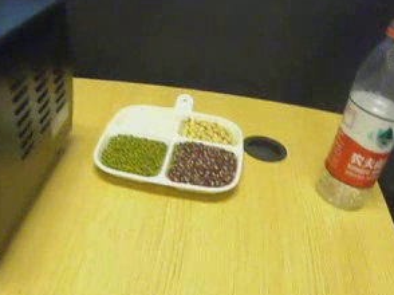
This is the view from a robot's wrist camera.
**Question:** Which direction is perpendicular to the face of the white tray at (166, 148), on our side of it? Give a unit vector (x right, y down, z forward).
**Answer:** [0.09, -0.82, -0.57]

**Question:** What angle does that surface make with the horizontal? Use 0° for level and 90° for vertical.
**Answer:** 2°

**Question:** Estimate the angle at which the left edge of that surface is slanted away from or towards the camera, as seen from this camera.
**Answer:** towards the camera by 4°

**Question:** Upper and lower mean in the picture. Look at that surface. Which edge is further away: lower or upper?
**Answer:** the upper edge

